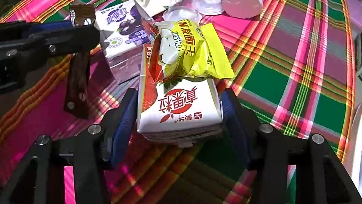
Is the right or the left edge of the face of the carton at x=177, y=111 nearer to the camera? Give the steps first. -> Normal (right, down, forward): (-0.17, -0.39, -0.91)
Result: right
